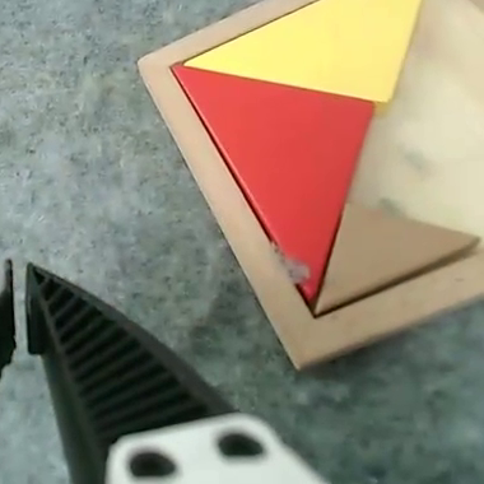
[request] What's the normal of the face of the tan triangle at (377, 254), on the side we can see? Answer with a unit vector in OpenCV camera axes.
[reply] [-0.01, -0.35, -0.94]
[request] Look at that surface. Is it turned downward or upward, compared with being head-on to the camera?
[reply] up
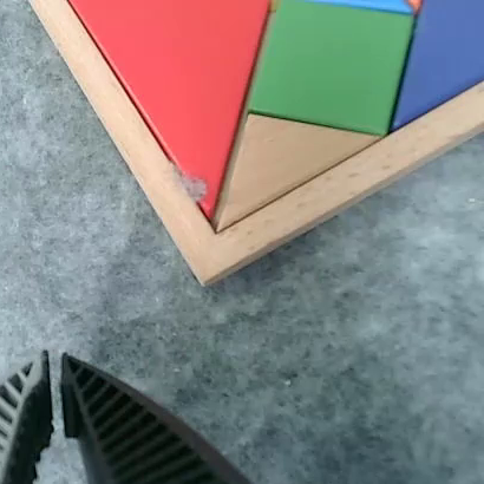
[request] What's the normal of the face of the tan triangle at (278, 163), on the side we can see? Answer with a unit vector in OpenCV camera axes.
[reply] [0.04, -0.26, -0.96]
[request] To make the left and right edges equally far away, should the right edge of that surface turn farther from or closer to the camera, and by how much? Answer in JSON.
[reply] {"turn": "closer", "degrees": 5}
